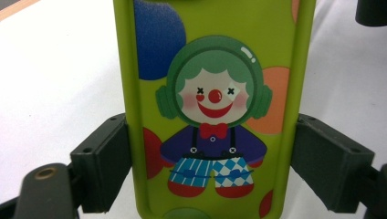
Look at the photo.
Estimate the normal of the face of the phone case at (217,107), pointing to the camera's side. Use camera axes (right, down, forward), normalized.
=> (0.00, 0.22, -0.97)
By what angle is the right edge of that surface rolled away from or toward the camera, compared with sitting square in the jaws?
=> 0 degrees
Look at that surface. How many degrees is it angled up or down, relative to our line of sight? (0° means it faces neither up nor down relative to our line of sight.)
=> down by 12 degrees
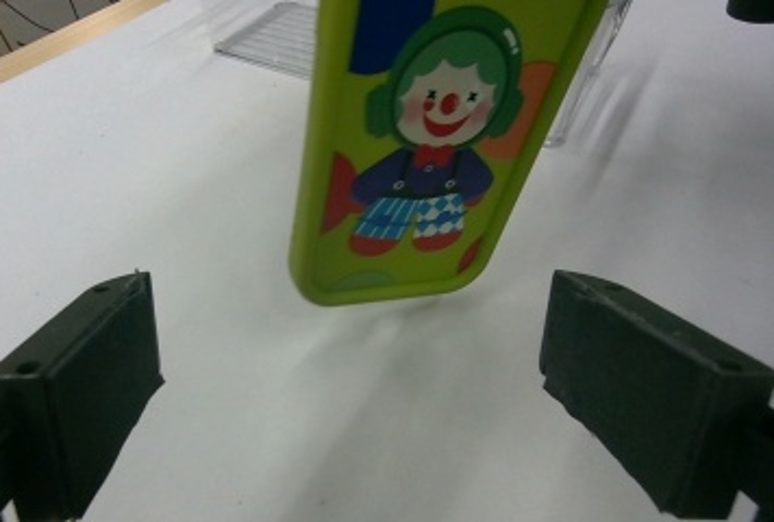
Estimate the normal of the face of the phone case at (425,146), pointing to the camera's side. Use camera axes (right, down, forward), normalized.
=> (0.35, 0.61, -0.71)
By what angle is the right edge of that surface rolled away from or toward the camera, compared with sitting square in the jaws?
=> away from the camera by 14 degrees
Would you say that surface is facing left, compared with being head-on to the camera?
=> no
